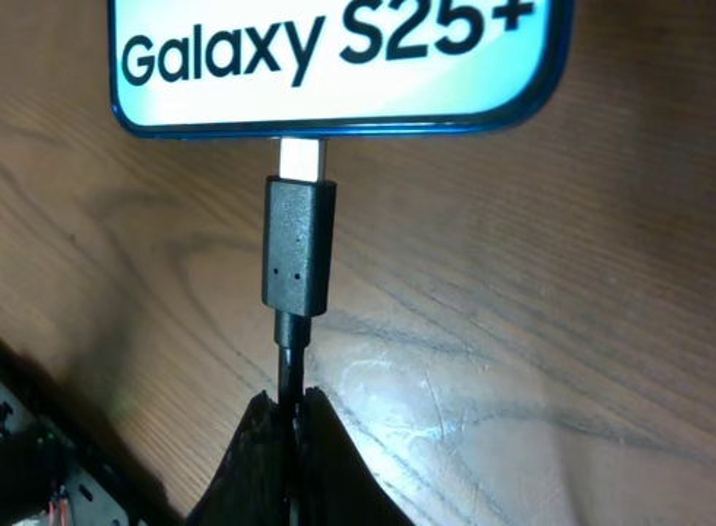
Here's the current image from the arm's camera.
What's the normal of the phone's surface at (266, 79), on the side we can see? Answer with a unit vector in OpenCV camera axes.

x=-0.28, y=0.18, z=-0.94

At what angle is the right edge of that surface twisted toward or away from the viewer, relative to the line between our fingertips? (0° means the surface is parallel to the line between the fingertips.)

25 degrees toward the viewer

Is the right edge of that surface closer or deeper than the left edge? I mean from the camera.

closer

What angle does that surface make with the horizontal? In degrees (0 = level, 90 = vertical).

13 degrees

